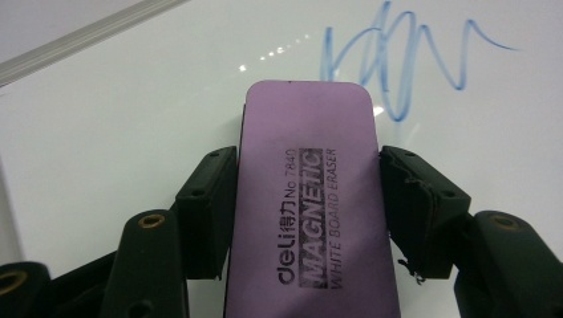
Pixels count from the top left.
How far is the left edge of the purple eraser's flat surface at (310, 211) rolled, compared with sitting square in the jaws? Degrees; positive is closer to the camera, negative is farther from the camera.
0

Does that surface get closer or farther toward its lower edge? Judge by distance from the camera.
Closer

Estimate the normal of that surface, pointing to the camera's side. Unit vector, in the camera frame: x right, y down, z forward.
[0.00, -0.44, -0.90]

